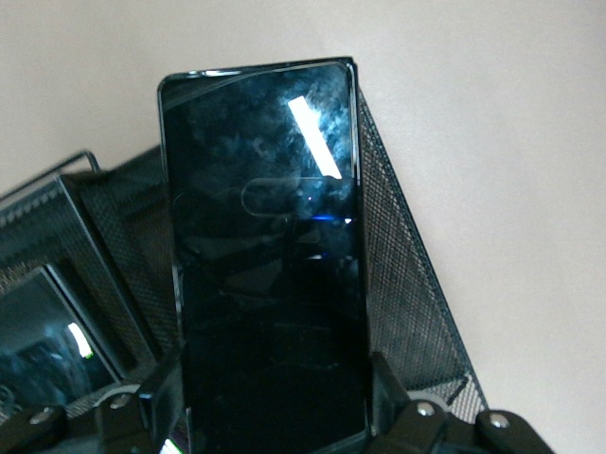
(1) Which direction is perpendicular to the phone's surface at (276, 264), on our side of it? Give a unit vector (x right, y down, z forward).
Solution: (-0.01, 0.10, -0.99)
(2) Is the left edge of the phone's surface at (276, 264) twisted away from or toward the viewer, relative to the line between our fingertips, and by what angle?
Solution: 1 deg away from the viewer.
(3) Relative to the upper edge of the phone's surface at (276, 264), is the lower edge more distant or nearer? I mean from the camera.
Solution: More distant.
